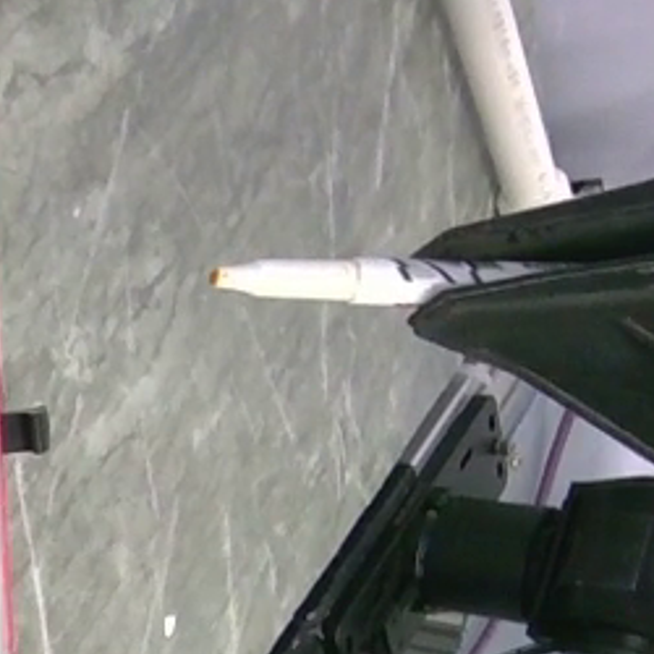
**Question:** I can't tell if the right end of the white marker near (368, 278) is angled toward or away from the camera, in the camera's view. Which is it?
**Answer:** away

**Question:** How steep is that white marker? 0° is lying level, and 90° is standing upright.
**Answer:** 46°

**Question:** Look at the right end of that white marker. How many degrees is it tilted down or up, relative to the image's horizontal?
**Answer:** up by 1°

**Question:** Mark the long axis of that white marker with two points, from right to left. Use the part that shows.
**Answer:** (543, 276) and (209, 281)

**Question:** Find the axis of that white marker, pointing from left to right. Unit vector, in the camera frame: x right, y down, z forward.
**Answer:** [0.96, 0.03, 0.27]

